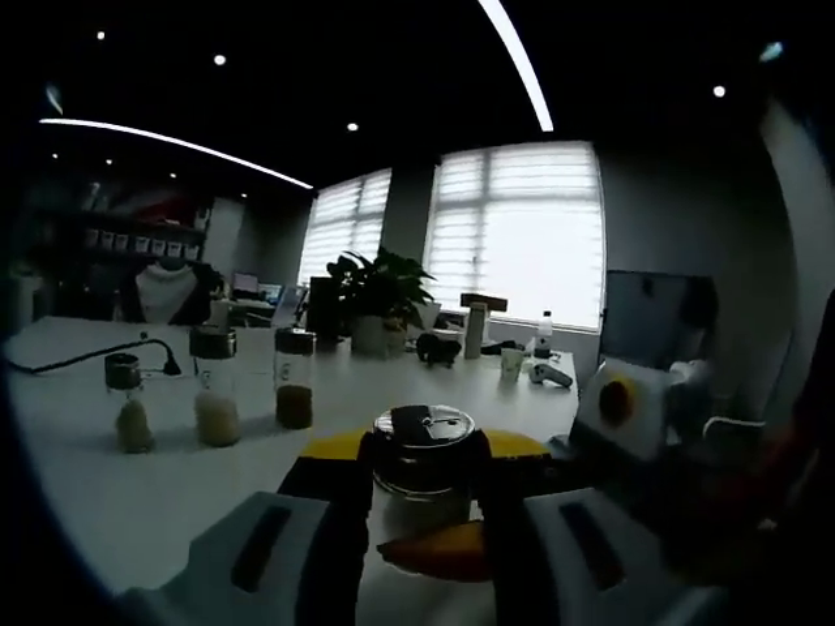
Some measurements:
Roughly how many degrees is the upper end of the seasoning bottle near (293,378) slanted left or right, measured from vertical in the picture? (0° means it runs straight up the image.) 1° left.
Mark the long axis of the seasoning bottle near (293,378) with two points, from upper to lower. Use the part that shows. (293,329) and (295,428)
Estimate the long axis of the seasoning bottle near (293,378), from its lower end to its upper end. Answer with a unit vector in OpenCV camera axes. [0.09, -1.00, -0.03]
